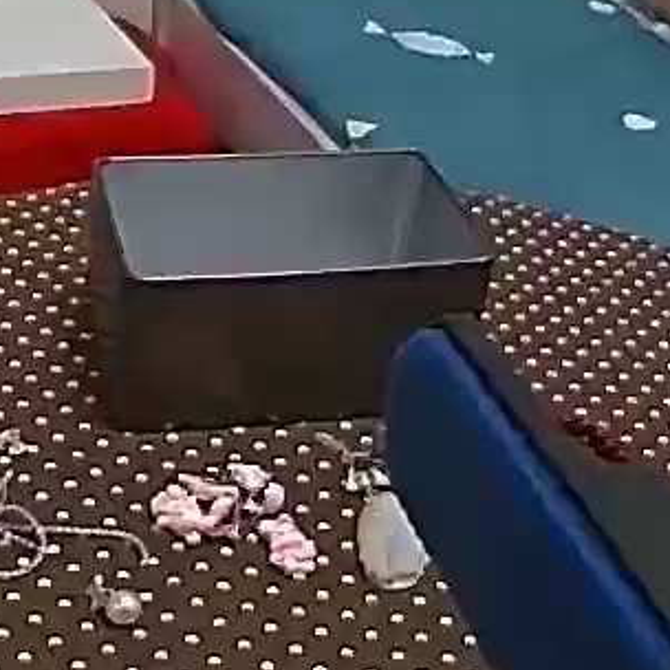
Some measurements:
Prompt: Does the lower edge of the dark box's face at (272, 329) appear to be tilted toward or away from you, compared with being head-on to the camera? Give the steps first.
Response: Normal (right, down, forward): x=0.29, y=0.55, z=-0.78
Result: away from me

